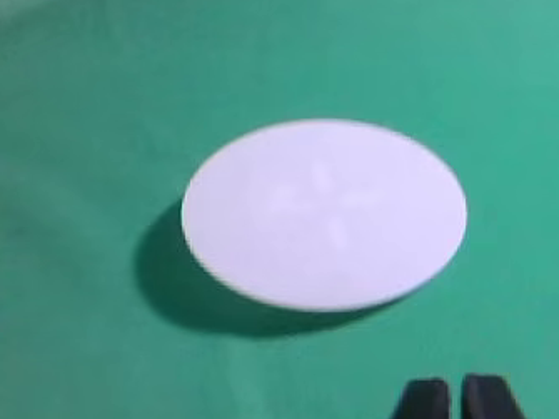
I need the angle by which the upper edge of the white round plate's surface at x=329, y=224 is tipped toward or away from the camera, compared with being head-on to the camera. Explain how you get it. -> Normal (right, down, forward): (-0.07, -0.74, -0.66)
Result: away from the camera by 47 deg
